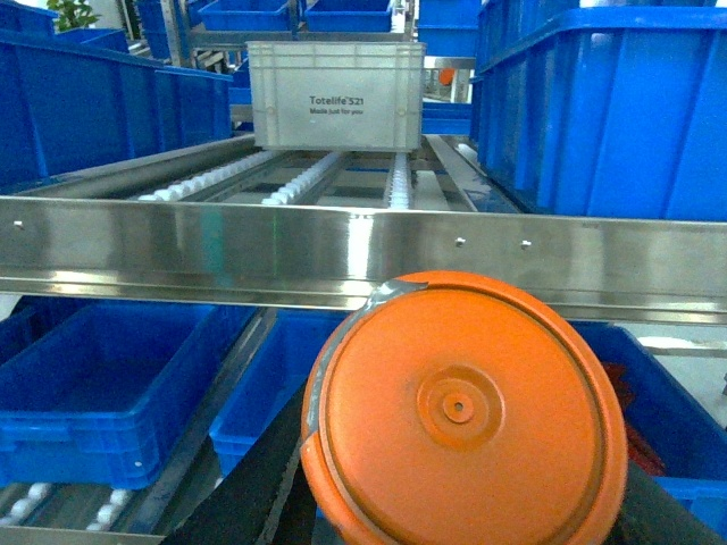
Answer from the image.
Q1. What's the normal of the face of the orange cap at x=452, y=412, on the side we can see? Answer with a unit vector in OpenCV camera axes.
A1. (-0.03, -0.25, -0.97)

